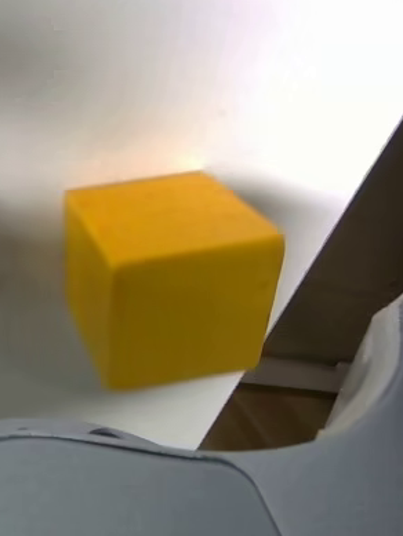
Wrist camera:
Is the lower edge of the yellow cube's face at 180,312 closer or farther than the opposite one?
farther

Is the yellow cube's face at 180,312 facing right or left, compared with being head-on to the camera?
right

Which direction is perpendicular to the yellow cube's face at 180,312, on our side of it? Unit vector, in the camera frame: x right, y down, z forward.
(0.45, 0.48, -0.75)

